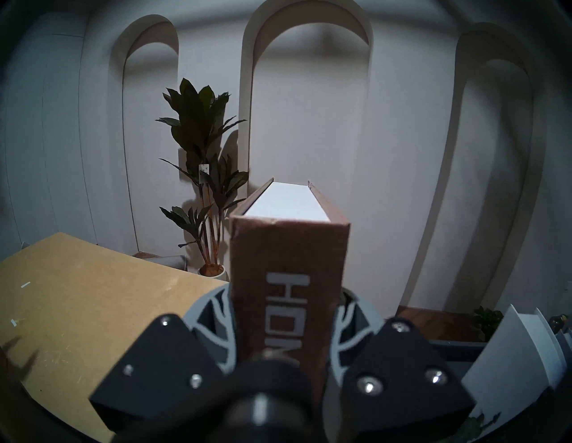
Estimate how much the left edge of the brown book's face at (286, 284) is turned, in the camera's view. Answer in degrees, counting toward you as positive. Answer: -2
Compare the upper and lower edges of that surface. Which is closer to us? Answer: Upper
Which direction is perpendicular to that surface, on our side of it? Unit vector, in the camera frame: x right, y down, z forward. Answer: x=-0.03, y=0.28, z=-0.96
